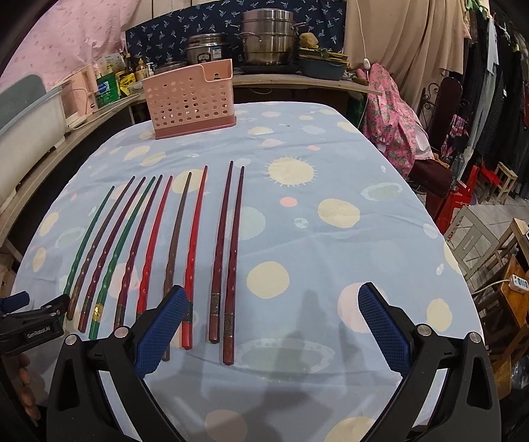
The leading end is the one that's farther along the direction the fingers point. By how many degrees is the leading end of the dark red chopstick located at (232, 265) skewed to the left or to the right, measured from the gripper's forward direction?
left by 3°
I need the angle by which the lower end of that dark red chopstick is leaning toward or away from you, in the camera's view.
toward by 39°
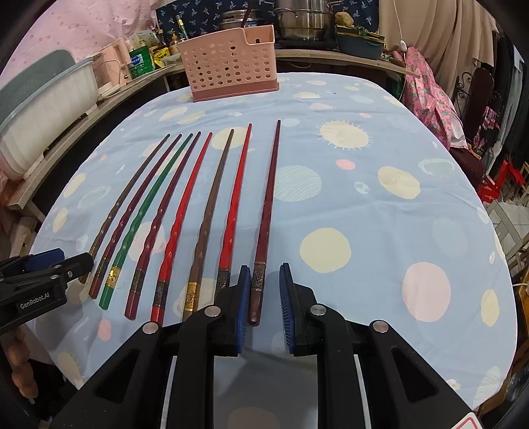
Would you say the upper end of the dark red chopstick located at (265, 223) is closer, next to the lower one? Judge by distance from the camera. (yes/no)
no
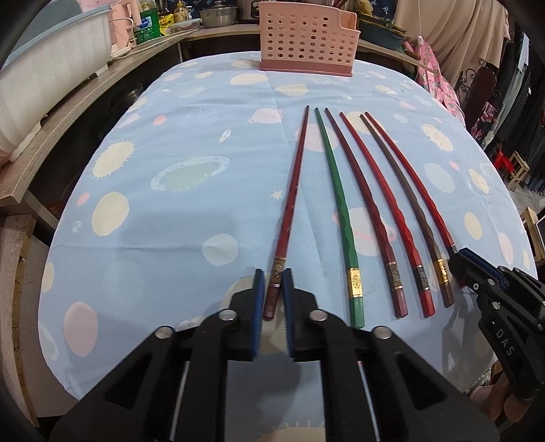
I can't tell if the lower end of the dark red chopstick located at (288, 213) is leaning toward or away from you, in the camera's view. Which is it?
toward
